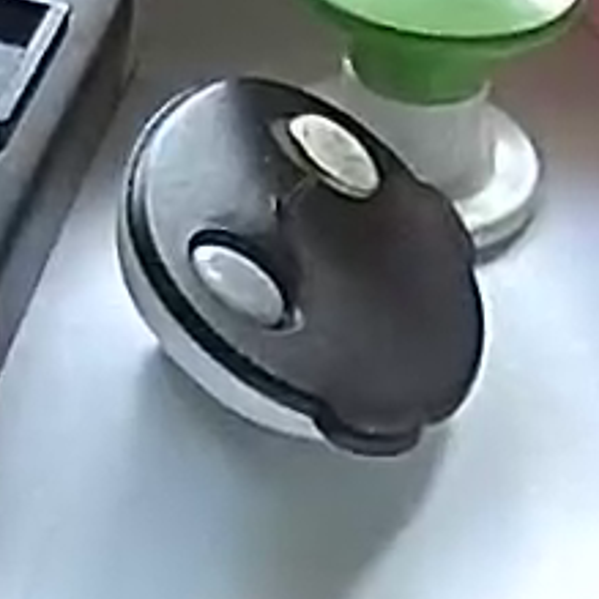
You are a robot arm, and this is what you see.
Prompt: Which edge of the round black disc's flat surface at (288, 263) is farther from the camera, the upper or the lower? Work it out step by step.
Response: Normal (right, down, forward): x=0.48, y=-0.61, z=-0.64
Result: the upper edge

